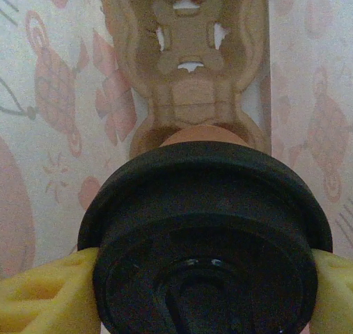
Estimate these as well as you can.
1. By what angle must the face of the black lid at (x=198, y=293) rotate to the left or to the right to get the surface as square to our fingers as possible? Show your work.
Normal (right, down, forward): (-0.07, 0.38, -0.92)
Fingers: (0.09, -0.45, 0.89)
Result: Turn it 2 degrees to the left.
